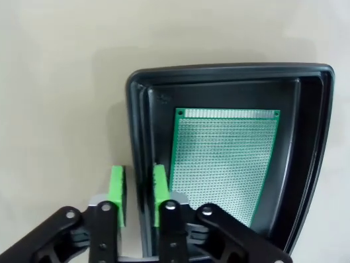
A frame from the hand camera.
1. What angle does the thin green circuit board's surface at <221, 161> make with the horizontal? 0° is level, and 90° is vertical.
1°.
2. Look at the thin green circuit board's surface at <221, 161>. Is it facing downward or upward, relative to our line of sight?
Down.
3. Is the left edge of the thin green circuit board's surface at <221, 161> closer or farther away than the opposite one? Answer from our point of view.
Closer.
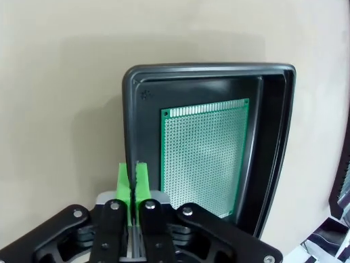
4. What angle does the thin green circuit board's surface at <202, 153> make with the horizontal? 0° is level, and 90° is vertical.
2°.
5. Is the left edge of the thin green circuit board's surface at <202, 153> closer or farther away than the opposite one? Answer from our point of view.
Closer.
